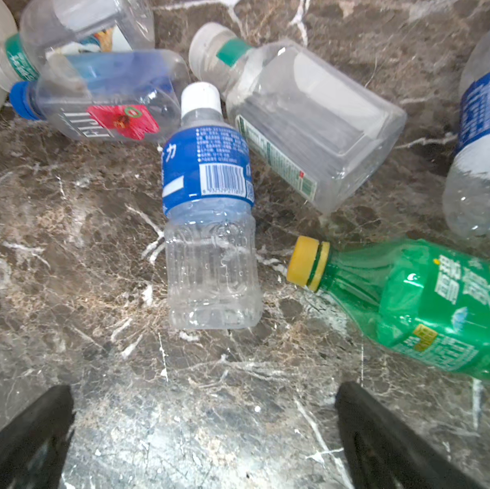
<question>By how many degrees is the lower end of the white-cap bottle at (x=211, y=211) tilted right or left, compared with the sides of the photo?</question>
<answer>6° right</answer>
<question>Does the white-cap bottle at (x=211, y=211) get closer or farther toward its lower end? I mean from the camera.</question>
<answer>closer</answer>
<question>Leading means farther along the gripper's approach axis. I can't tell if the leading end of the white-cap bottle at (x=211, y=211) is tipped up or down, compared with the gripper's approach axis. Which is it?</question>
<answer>up</answer>
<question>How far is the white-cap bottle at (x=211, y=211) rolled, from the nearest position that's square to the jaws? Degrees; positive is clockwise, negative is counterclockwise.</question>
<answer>-7</answer>
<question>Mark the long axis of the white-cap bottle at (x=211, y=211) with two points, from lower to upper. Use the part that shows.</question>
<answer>(x=224, y=329) and (x=198, y=82)</answer>
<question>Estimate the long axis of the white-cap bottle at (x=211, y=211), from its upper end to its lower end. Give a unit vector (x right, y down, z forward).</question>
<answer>(0.12, 0.99, -0.11)</answer>
